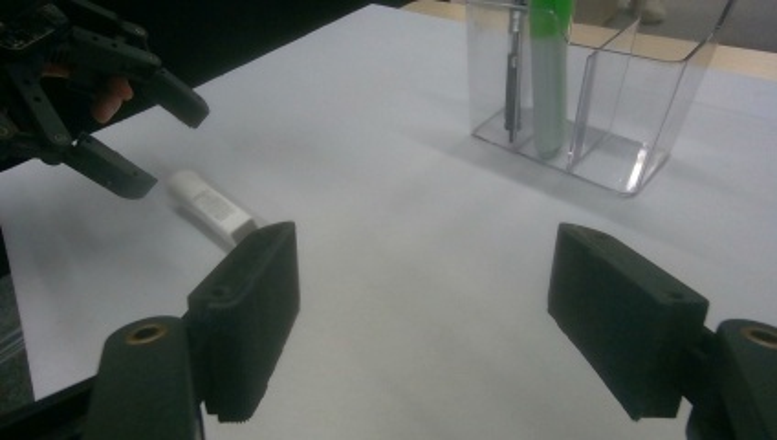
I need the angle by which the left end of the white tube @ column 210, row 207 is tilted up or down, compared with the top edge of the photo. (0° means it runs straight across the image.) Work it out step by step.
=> Ends: left column 171, row 175; right column 247, row 237
Result: up by 39°
